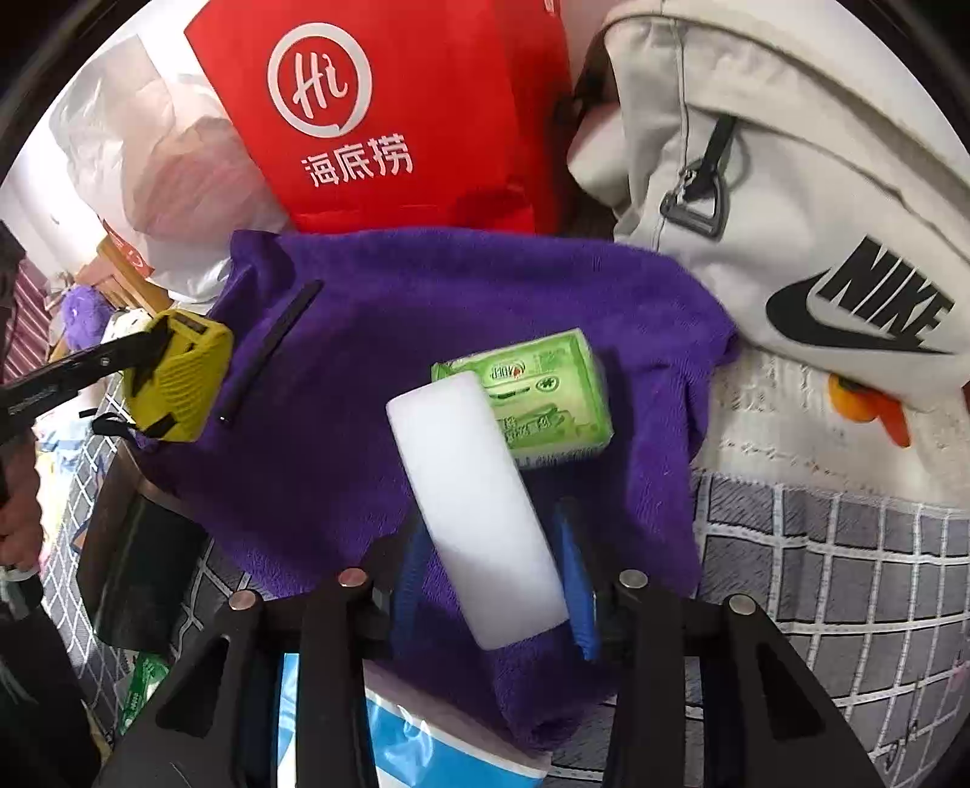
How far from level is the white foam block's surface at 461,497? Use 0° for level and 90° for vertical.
12 degrees
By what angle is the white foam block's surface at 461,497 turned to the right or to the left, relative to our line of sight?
6 degrees left
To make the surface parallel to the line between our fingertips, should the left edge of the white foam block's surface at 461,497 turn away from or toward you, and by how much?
turn it 1 degree toward me
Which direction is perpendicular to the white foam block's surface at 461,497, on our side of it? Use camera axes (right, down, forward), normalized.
[-0.04, -0.40, -0.91]
